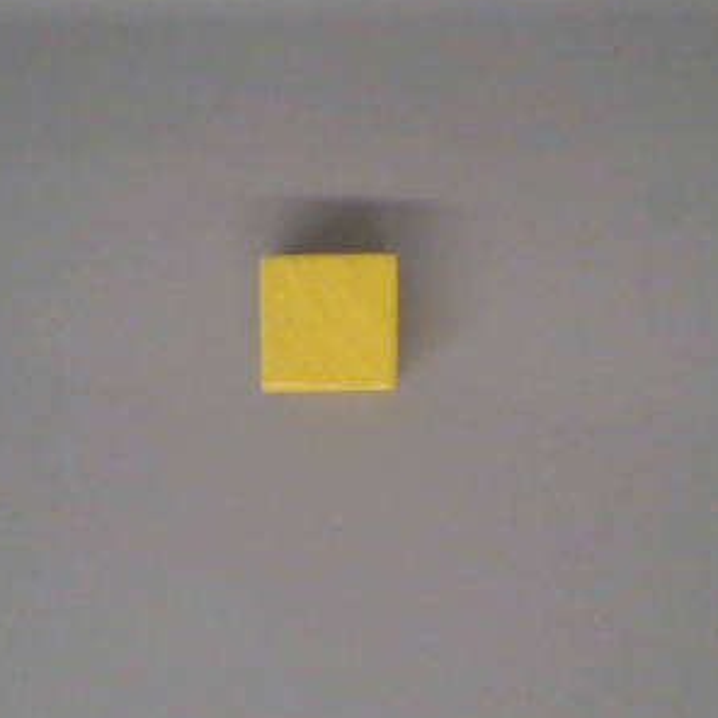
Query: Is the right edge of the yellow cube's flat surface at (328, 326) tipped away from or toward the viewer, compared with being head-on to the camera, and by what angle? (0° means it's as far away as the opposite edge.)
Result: 0 degrees
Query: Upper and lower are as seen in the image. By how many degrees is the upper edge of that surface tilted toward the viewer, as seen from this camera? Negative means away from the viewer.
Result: -5
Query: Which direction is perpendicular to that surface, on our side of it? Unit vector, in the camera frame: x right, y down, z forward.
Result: (0.02, -0.06, -1.00)
